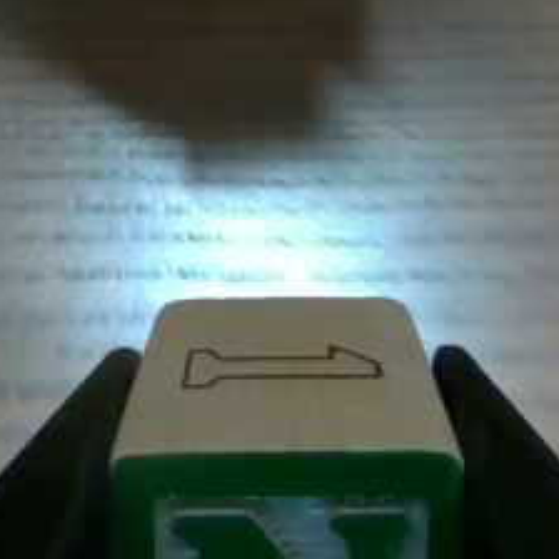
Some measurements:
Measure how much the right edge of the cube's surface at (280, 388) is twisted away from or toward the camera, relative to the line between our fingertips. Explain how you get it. Normal (right, down, forward): (-0.05, -0.91, -0.42)
Line between the fingertips: (1.00, 0.01, 0.01)
Result: toward the camera by 4°
